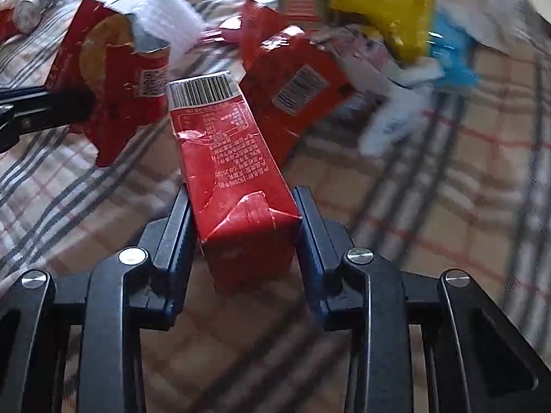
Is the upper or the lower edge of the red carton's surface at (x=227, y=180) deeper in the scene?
upper
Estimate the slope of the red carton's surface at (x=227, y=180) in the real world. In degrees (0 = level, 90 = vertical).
10°
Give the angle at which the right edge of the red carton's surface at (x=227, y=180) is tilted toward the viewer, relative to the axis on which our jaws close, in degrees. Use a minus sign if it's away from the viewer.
4
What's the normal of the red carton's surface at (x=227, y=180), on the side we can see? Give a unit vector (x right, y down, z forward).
x=0.01, y=-0.57, z=-0.82
